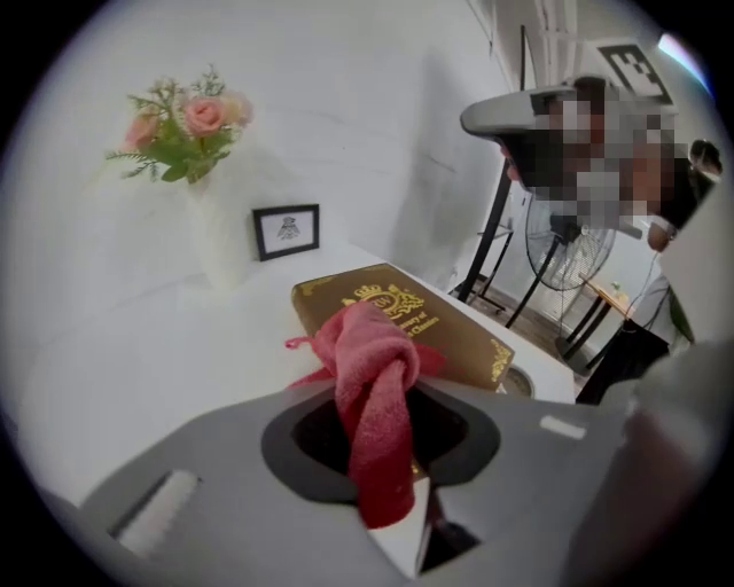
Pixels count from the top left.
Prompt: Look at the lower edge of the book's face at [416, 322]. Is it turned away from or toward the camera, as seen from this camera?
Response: Toward the camera.

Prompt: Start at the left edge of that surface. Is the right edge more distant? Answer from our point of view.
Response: Yes.

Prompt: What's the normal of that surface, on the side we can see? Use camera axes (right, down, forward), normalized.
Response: x=0.08, y=-0.80, z=-0.59

